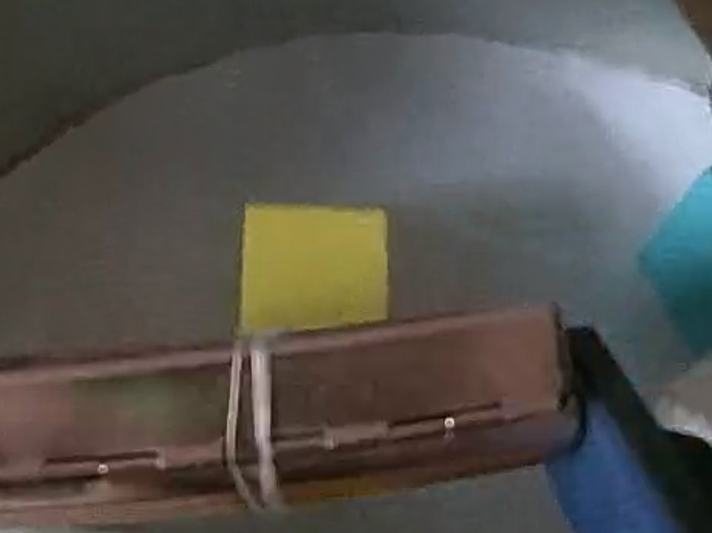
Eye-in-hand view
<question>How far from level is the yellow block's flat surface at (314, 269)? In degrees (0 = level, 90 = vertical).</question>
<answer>5 deg</answer>
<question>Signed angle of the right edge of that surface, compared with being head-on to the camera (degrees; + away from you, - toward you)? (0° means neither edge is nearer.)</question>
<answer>4</answer>
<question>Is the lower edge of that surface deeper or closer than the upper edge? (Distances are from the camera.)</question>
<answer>closer</answer>
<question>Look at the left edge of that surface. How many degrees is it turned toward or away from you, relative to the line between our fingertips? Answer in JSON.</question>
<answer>{"direction": "away", "degrees": 1}</answer>
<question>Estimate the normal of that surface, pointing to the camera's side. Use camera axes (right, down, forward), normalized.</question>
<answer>[0.10, -0.38, -0.92]</answer>
